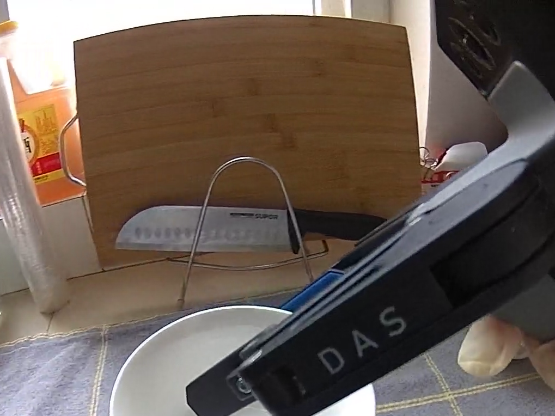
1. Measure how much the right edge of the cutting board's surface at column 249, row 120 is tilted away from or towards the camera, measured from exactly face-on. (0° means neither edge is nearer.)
7 degrees away from the camera
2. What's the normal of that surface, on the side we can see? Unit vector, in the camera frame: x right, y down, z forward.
[0.19, 0.06, -0.98]
